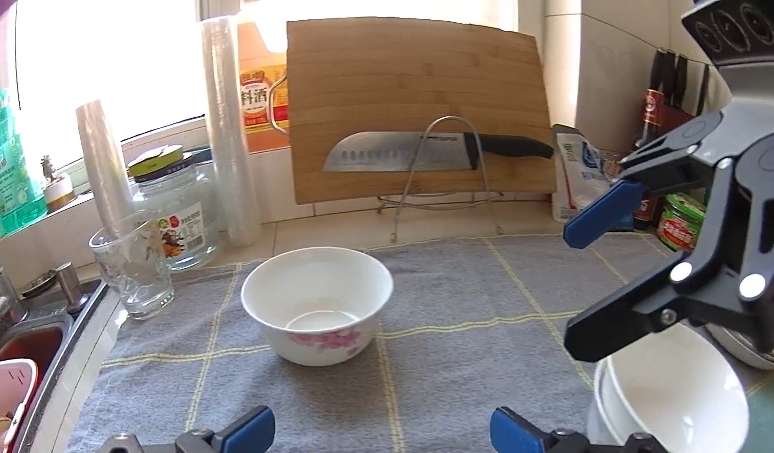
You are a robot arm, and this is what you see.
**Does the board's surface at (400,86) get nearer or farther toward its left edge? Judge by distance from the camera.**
nearer

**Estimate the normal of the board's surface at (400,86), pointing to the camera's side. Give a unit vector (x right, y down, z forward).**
[0.19, 0.01, -0.98]

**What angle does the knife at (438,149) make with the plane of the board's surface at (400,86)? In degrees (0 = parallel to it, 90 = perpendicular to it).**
4 degrees

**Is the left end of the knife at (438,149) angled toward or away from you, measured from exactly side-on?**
toward

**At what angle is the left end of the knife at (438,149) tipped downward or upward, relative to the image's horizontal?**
2 degrees down

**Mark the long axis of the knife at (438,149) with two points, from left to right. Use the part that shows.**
(322,160) and (554,151)

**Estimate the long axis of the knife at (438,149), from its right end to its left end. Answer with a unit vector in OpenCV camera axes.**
[-0.99, 0.11, -0.12]

